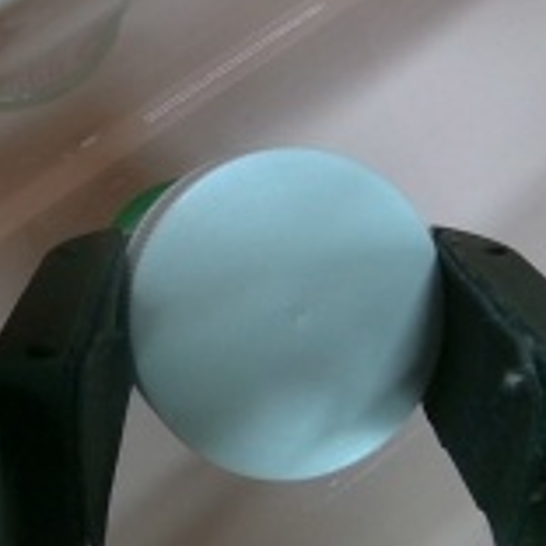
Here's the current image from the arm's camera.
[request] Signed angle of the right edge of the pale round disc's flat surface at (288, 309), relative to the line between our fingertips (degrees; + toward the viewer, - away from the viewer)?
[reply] -6
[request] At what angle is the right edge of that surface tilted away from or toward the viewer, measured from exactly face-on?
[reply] away by 12°
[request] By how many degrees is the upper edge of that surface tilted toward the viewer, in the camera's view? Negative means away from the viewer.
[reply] 4
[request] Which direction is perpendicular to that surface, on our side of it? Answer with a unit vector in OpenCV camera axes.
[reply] x=0.19, y=0.02, z=-0.98
